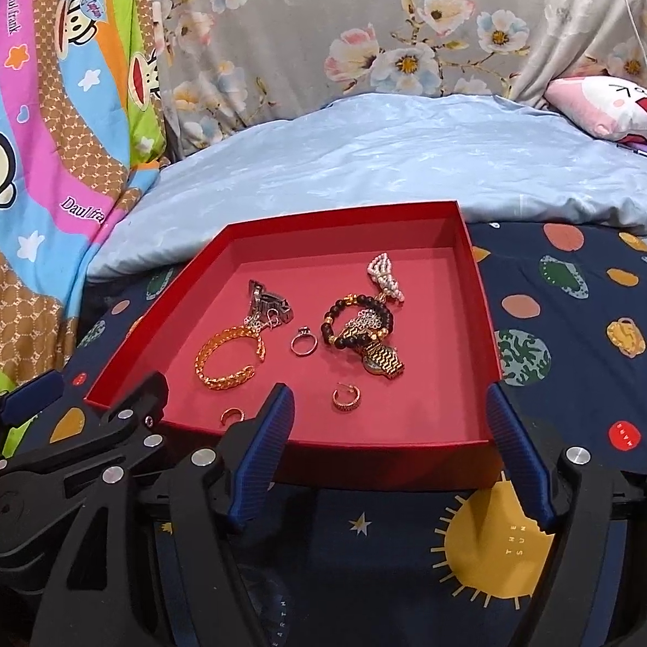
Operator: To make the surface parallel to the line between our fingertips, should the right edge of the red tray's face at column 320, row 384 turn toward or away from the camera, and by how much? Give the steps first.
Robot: Normal (right, down, forward): (-0.23, -0.74, -0.63)
Line between the fingertips: (0.98, 0.01, -0.19)
Result: Turn it 6 degrees away from the camera
